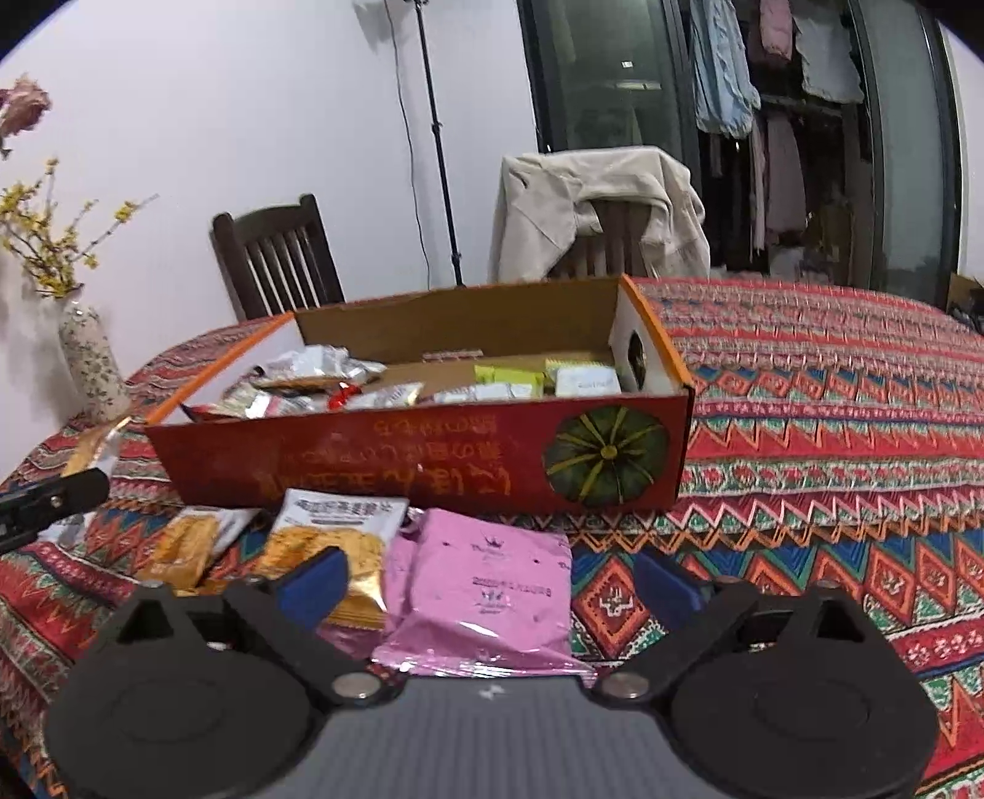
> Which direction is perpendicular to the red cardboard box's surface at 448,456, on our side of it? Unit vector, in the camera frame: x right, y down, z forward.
x=-0.11, y=0.51, z=-0.85
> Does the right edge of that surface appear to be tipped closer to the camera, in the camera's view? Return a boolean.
True
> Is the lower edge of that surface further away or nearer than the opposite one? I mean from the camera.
Further away.
